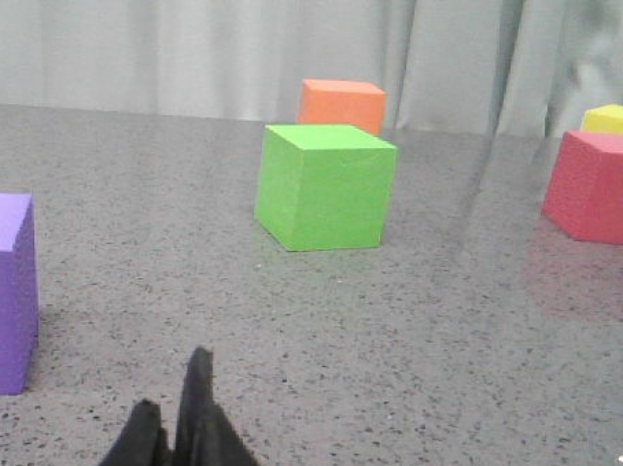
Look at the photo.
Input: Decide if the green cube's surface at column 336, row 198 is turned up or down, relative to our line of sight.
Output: down
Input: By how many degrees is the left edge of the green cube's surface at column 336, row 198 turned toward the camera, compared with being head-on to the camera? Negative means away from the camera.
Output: 27
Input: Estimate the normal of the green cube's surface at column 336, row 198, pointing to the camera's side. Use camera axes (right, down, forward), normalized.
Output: x=0.39, y=0.36, z=-0.85
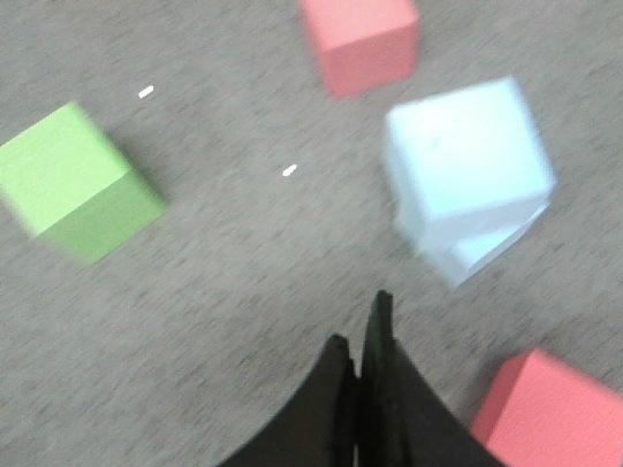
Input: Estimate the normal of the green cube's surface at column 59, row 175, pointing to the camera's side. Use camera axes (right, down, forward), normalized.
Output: x=-0.10, y=-0.31, z=-0.94
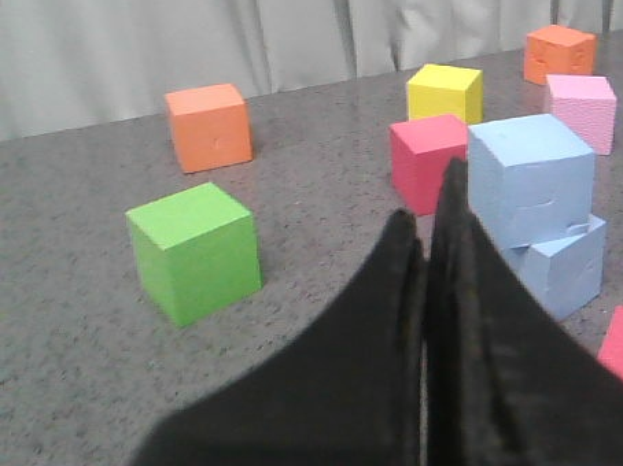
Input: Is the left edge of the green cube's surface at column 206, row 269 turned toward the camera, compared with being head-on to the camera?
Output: yes
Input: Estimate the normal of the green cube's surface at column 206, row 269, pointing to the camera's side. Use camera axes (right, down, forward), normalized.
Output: x=0.54, y=0.42, z=-0.73
